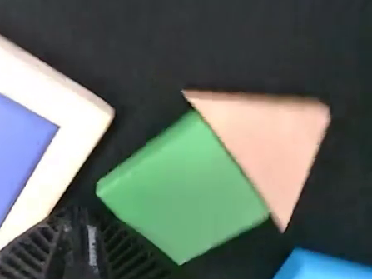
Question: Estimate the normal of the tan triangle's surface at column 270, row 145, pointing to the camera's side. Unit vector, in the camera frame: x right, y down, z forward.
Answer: [0.15, 0.36, -0.92]

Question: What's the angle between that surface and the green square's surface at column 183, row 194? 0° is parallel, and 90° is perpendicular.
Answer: 2 degrees

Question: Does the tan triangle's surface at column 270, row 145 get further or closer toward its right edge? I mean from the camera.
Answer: further

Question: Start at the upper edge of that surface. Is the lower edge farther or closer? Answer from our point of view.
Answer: farther

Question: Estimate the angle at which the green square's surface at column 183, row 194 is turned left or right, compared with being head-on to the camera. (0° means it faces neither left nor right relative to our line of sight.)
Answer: 8 degrees right

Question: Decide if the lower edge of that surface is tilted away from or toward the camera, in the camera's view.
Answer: away from the camera

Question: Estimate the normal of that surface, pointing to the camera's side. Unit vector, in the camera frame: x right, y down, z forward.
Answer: [0.14, 0.39, -0.91]

